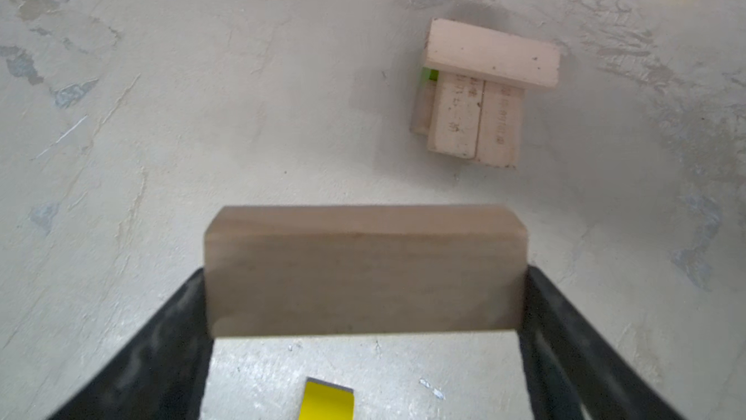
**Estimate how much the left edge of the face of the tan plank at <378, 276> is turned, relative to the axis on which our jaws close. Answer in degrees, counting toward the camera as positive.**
2

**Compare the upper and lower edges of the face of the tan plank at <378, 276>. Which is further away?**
Lower

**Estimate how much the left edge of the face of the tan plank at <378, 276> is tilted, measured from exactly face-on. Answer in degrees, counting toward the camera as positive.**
5

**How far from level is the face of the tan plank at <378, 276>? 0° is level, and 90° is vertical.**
18 deg

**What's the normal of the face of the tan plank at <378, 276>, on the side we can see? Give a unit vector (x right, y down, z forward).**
x=0.06, y=0.40, z=-0.92

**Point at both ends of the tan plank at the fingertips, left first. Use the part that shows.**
<199, 274> and <533, 271>

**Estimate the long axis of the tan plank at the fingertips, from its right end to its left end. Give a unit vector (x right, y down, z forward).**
x=-1.00, y=0.01, z=-0.06

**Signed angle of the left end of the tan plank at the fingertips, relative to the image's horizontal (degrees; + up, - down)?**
-1

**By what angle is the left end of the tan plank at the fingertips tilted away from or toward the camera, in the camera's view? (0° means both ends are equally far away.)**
3 deg toward

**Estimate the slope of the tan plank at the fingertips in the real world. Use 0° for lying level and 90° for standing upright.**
2 deg

